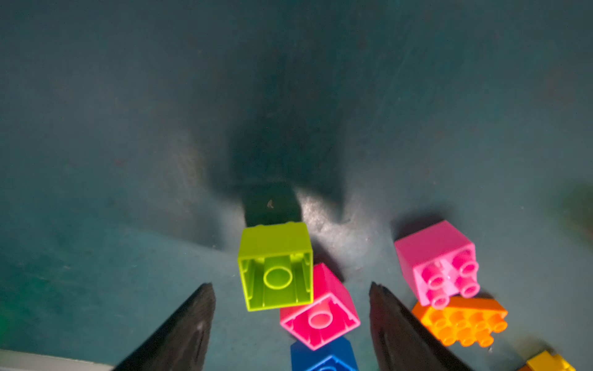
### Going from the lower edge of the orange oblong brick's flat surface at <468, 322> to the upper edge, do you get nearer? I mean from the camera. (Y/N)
Y

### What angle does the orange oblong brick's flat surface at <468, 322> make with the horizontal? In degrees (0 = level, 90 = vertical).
5 deg

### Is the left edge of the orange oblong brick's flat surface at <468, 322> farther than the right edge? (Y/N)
N

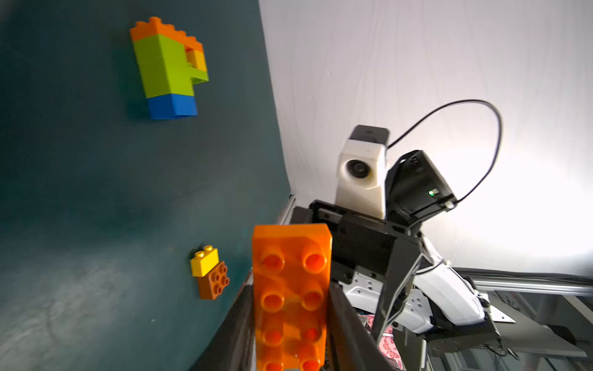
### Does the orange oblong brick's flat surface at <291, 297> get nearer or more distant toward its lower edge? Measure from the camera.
more distant

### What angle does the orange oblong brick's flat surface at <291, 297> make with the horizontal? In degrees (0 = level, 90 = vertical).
72 deg

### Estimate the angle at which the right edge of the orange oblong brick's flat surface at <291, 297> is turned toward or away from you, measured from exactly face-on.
4 deg away

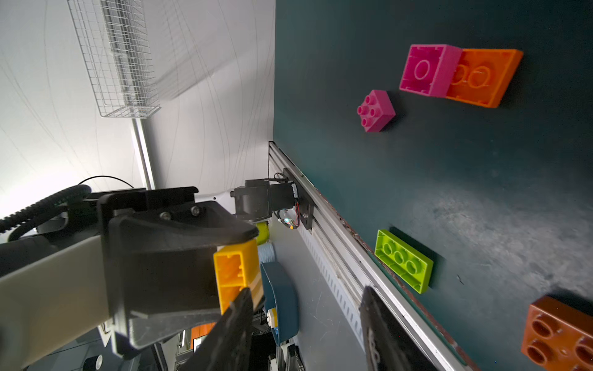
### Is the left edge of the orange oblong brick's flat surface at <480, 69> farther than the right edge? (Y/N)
Y

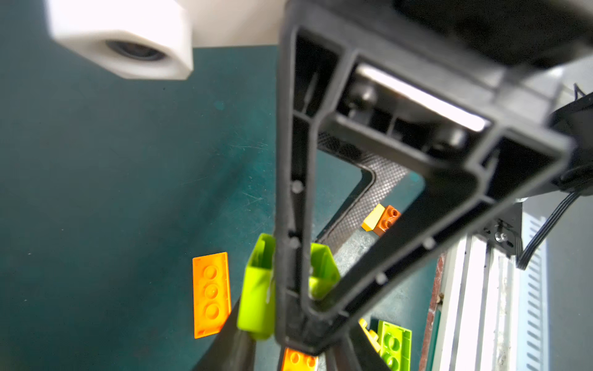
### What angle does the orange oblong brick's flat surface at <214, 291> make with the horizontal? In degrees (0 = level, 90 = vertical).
1 deg

